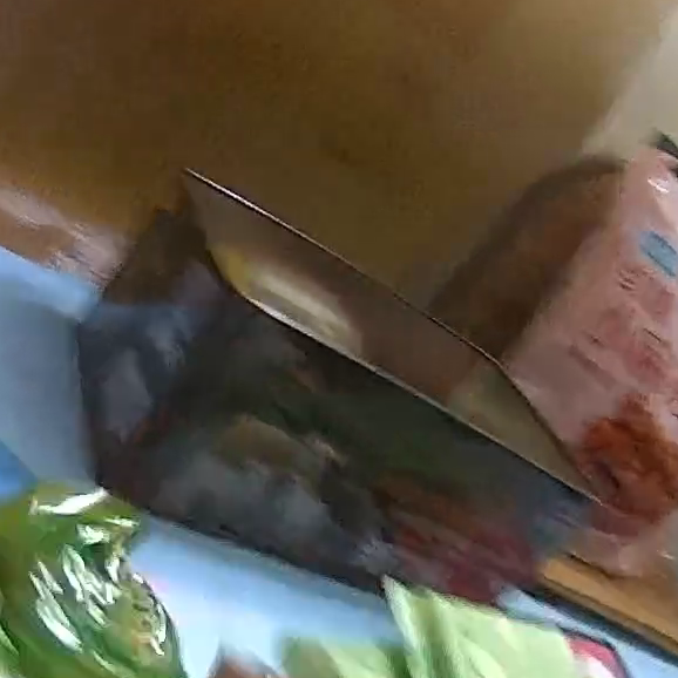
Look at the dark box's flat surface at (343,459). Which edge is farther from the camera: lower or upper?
Lower
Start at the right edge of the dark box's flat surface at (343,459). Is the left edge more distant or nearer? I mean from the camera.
Nearer
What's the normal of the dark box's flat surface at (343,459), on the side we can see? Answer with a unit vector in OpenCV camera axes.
[0.32, 0.48, -0.82]
